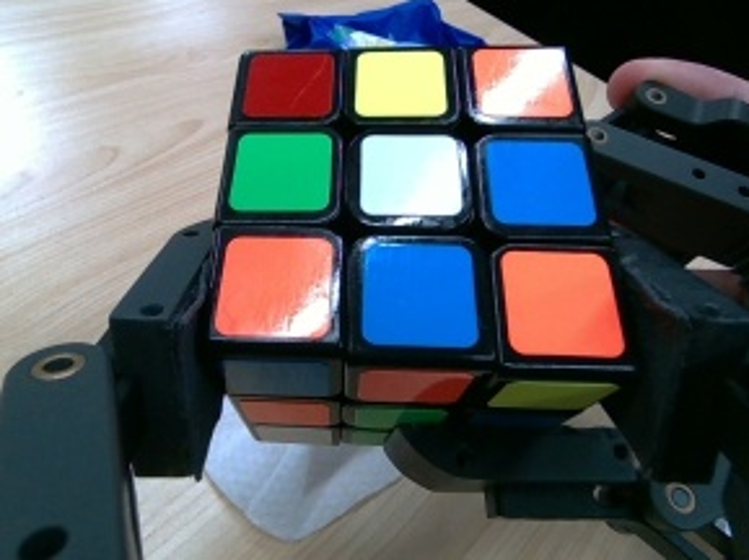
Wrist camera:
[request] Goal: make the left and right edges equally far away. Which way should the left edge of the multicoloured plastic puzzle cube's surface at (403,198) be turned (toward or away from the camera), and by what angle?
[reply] turn it 4° away from the camera
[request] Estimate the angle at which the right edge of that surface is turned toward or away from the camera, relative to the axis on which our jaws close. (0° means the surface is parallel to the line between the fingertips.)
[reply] 2° toward the camera
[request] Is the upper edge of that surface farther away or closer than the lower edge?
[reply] farther away
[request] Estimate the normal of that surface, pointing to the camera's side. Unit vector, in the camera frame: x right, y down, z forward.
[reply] [0.02, -0.40, -0.92]
